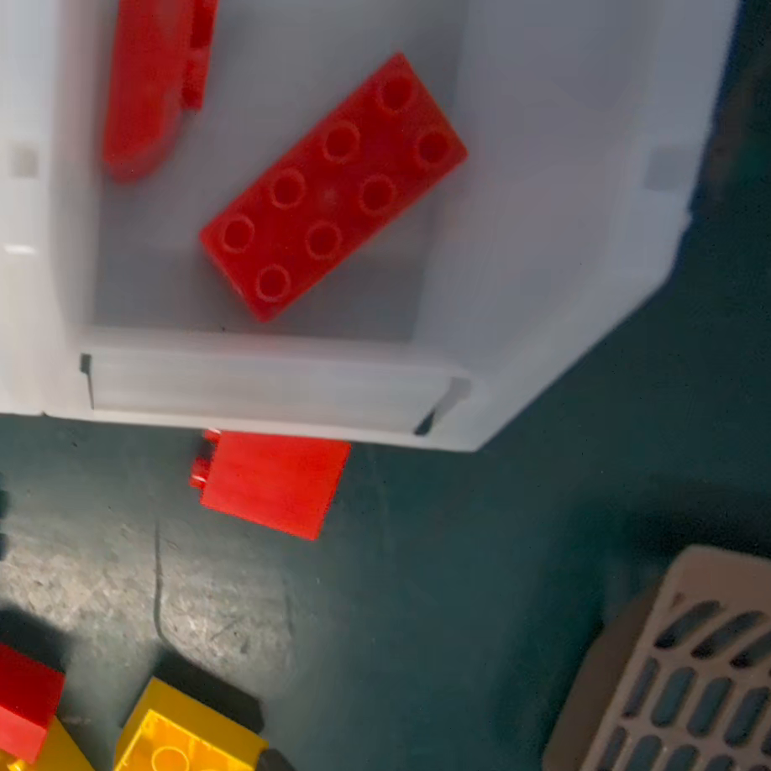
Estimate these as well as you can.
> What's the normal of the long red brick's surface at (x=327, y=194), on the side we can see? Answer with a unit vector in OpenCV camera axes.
(0.35, 0.13, -0.93)
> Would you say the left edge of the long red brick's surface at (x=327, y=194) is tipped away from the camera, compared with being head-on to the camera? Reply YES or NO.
NO
